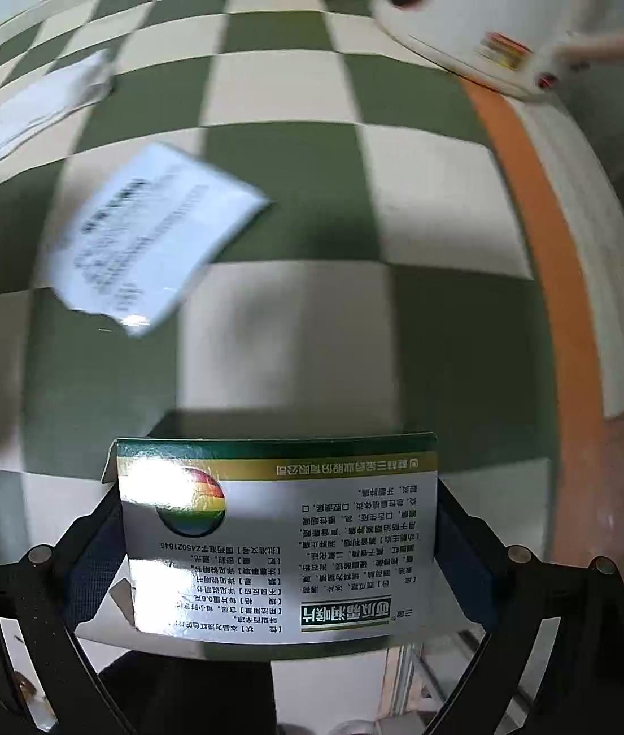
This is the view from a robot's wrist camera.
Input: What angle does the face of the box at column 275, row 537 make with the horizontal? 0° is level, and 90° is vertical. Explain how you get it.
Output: Normal (right, down, forward): x=0.06, y=-0.18, z=-0.98
Up: x=0.09, y=-0.16, z=-0.98
Result: 2°.
